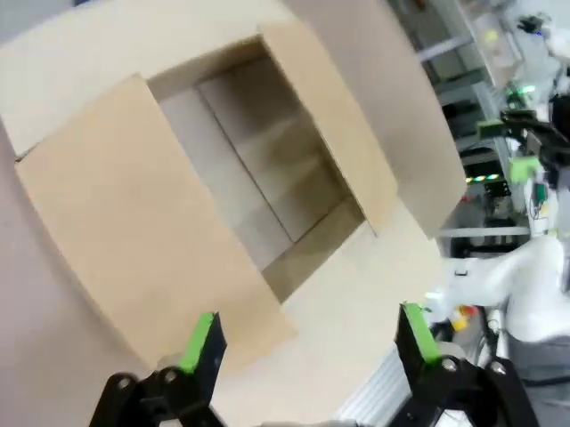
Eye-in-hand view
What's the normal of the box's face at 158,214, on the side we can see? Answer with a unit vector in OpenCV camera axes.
x=0.42, y=0.00, z=-0.91
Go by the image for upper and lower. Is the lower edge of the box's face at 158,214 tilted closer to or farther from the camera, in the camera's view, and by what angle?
0°
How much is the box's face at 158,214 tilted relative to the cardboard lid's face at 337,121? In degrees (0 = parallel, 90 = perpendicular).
28°
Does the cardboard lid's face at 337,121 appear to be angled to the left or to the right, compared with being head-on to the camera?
Right
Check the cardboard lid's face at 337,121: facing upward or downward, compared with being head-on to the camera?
Up
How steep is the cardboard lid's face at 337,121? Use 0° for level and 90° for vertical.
20°
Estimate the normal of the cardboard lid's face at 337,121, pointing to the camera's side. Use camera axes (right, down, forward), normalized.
x=0.73, y=-0.26, z=-0.64
